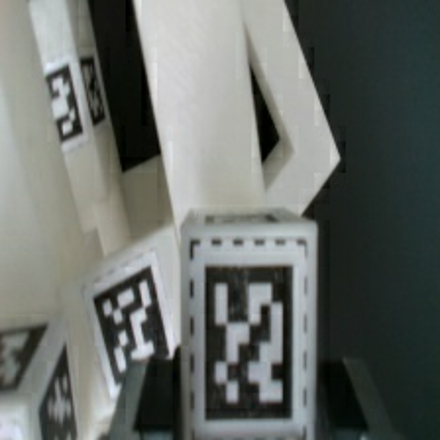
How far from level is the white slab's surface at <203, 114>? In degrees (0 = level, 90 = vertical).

1 degree

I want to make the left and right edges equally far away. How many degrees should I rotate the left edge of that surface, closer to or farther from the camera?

turn it 4 degrees farther from the camera

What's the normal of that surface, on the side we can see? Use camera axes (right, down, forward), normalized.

x=0.12, y=0.27, z=-0.96

